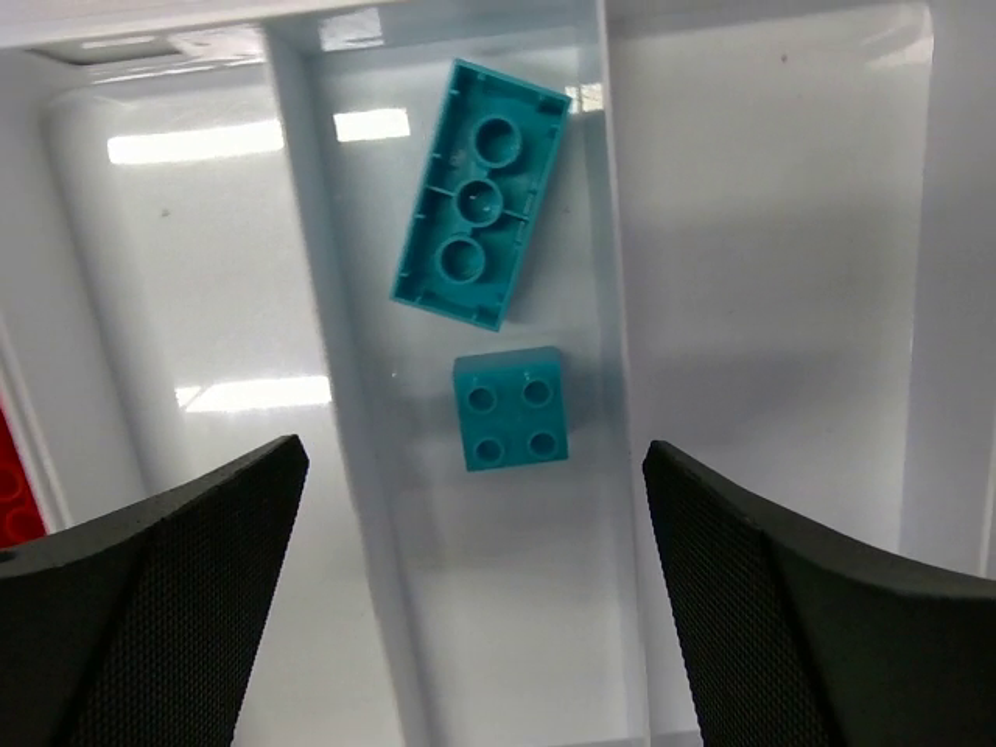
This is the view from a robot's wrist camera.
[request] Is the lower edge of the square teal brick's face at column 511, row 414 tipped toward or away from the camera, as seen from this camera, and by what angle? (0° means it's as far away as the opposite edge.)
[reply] 16° away
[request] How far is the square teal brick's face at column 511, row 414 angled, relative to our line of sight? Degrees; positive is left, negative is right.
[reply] -5
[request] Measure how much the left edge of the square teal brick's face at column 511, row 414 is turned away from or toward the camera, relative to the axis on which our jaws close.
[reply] 4° toward
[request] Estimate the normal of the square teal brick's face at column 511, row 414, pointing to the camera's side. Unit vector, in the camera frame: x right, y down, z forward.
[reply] (0.07, 0.21, -0.97)
